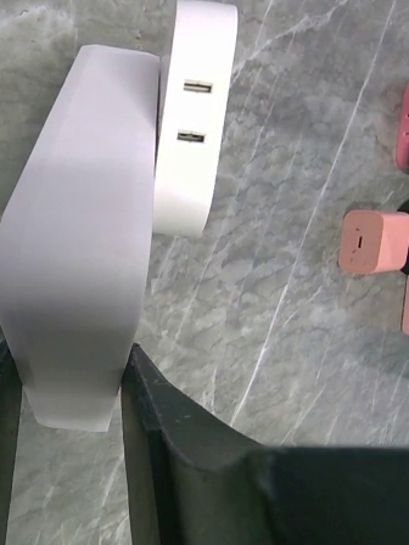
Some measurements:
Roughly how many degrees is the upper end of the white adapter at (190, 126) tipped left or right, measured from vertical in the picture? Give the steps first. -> Ends: upper (202, 0); lower (180, 235)
Result: 5° right
